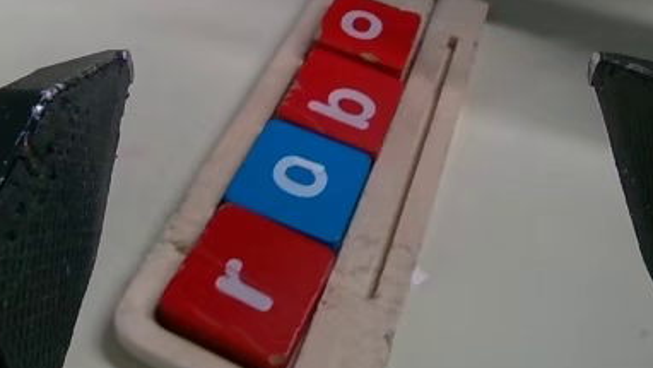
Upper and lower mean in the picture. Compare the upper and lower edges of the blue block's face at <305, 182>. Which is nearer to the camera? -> lower
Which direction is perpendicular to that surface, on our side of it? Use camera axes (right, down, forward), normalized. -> x=0.18, y=-0.60, z=-0.78
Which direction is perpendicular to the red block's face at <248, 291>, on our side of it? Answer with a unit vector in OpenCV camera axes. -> x=0.18, y=-0.59, z=-0.79
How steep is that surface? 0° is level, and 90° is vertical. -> 1°
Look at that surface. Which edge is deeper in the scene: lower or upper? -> upper
